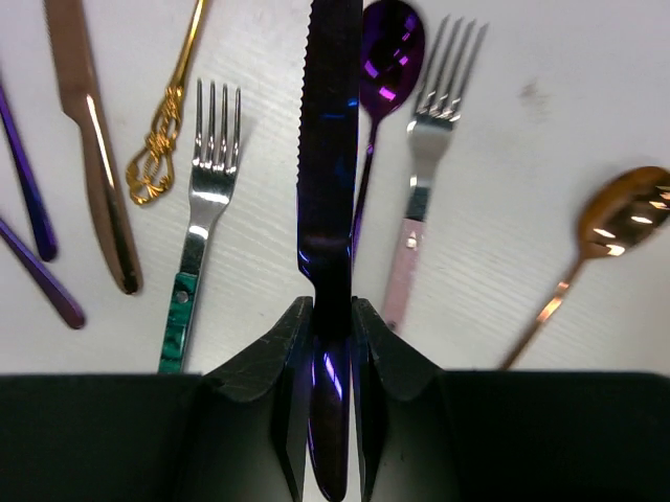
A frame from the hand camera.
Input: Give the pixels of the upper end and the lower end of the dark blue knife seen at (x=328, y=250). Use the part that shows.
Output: (x=325, y=0) and (x=331, y=500)
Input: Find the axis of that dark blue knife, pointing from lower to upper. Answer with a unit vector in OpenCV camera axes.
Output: (-0.01, -0.98, -0.20)
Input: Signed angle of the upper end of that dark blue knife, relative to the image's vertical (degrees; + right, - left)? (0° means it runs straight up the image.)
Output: -1
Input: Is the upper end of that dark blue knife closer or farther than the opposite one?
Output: closer
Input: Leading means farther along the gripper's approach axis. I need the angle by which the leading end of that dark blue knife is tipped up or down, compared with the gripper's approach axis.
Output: 53° up
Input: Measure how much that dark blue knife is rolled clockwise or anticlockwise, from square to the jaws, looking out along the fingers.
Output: 0°
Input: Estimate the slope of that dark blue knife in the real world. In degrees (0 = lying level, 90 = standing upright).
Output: 7°
